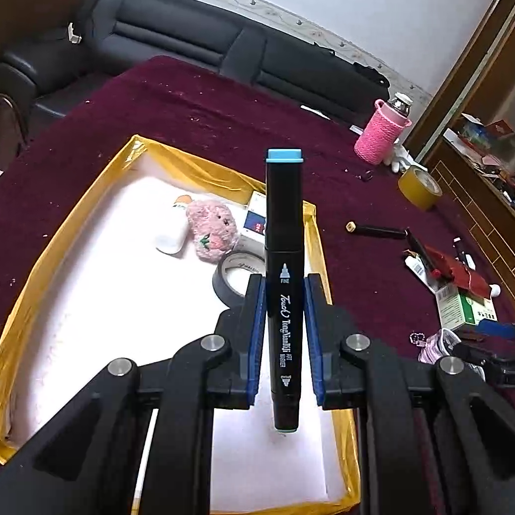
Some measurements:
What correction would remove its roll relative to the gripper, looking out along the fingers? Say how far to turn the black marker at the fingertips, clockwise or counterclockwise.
Turn it 1 degree clockwise.
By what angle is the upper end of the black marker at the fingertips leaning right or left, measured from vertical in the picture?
1 degree left.
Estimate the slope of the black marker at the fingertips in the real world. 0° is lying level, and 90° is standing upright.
52 degrees.
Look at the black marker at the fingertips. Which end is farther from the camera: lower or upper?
Lower.
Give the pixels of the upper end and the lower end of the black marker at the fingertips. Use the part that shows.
(283, 148) and (287, 433)
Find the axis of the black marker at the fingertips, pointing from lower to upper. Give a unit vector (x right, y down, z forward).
x=-0.04, y=-0.95, z=-0.32
